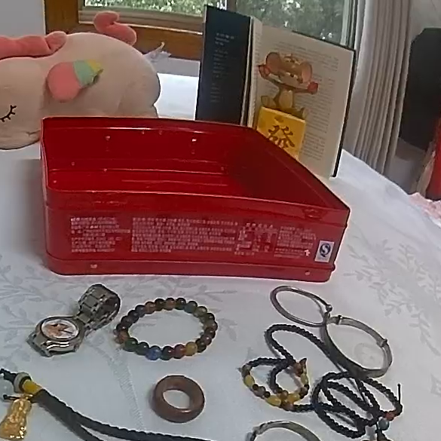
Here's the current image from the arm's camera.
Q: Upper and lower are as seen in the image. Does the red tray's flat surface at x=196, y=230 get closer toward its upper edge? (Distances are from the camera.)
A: Yes
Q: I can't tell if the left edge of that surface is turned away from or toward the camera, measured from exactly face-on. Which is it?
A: Toward the camera
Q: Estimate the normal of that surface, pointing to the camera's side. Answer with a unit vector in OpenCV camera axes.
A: x=0.31, y=0.43, z=-0.85
